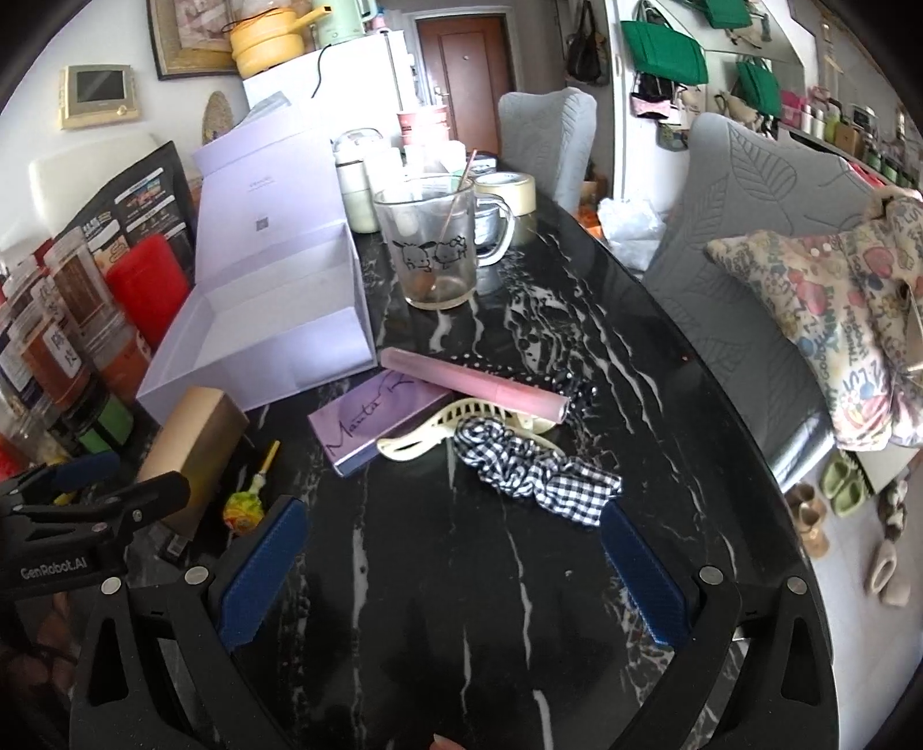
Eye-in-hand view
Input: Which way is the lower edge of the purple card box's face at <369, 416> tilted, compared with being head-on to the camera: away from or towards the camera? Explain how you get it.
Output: Normal (right, down, forward): (-0.13, -0.70, -0.70)
Result: Towards.
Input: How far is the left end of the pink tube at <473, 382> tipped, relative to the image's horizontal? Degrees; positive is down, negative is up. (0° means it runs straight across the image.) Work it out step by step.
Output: Ends: left <380, 353>; right <565, 413>
Result: -18
